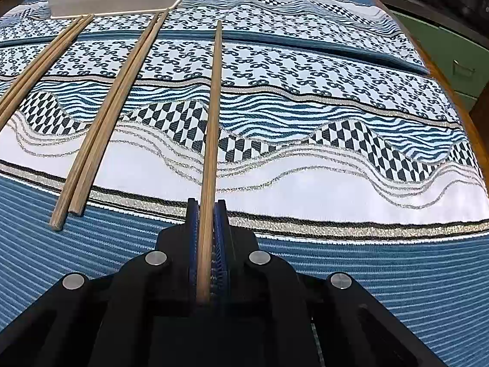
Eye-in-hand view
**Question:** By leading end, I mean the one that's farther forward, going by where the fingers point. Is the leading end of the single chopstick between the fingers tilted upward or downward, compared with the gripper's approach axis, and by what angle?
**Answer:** Upward by 36°.

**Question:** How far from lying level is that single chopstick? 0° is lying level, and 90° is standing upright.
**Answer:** 1°.

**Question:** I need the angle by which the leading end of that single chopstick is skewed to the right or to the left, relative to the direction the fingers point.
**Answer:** To the right by 5°.

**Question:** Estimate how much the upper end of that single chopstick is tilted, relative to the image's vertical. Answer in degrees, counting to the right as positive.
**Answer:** 4

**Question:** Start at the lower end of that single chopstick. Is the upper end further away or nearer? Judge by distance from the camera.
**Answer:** Further away.

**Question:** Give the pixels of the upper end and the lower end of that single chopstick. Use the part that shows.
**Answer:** <219, 20> and <200, 303>

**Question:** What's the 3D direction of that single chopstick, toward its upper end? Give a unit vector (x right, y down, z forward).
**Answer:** [-0.02, -0.87, 0.50]

